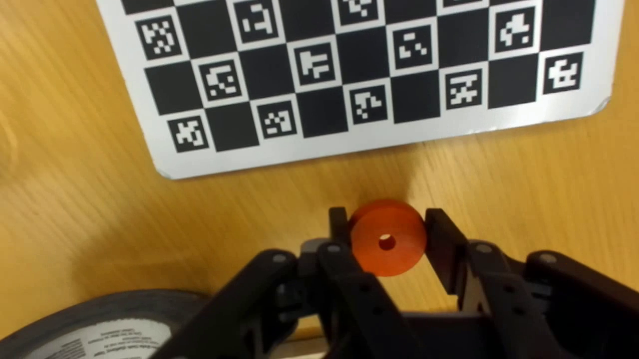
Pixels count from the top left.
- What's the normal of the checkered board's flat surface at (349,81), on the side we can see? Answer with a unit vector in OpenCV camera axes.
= (-0.01, 0.37, -0.93)
